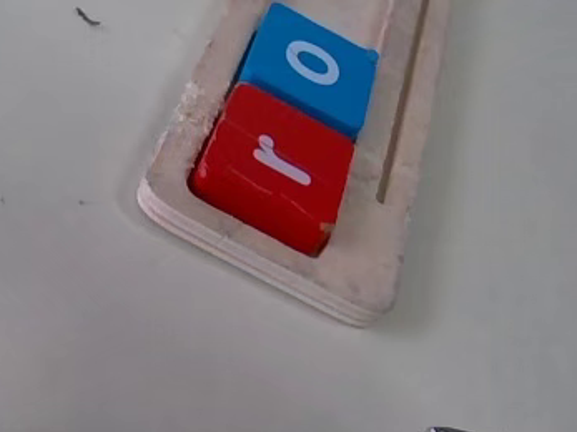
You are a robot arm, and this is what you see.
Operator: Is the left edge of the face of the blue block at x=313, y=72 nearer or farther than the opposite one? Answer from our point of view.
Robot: Nearer.
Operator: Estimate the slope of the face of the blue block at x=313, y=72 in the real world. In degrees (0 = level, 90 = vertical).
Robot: 1°.
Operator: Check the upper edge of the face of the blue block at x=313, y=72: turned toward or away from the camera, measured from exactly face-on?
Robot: Away.
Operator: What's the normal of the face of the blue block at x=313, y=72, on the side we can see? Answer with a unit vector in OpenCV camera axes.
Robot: [0.44, -0.60, -0.67]
